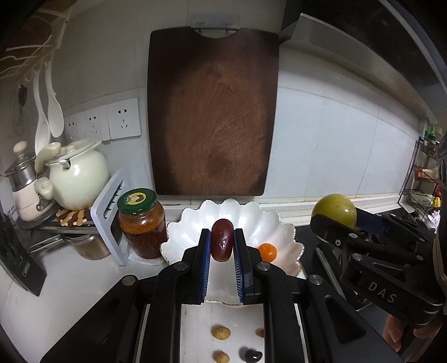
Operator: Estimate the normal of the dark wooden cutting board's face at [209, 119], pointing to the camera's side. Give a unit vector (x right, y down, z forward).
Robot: (0.07, 0.46, -0.89)
